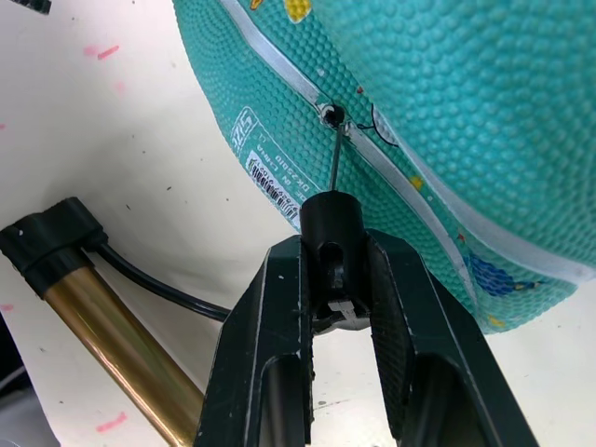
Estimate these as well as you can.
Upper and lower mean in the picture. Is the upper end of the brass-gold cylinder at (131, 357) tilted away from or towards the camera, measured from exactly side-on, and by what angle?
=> away by 1°
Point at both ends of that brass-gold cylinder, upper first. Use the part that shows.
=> (62, 278) and (200, 436)
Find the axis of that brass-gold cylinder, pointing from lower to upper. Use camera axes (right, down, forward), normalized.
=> [-0.66, -0.75, -0.01]
